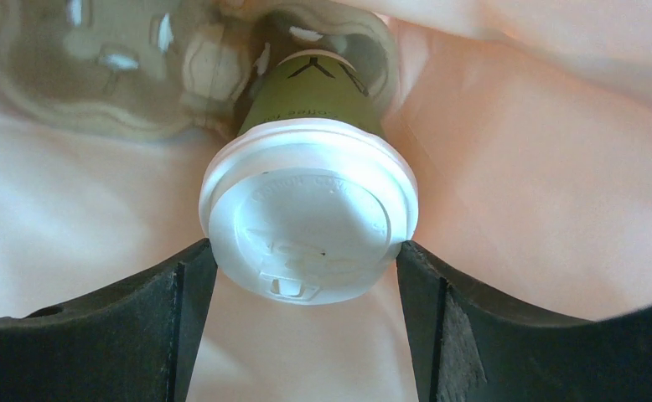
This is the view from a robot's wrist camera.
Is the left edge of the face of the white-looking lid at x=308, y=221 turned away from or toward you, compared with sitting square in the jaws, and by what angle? away from me by 1°
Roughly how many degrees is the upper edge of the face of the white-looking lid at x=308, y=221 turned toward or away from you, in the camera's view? toward me by 39°
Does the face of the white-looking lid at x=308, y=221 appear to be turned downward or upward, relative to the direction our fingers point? upward
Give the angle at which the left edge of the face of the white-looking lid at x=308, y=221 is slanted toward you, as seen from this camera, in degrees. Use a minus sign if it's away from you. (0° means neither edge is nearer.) -2
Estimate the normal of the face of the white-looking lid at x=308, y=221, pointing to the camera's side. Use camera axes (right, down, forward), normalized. (0.01, 0.58, -0.81)
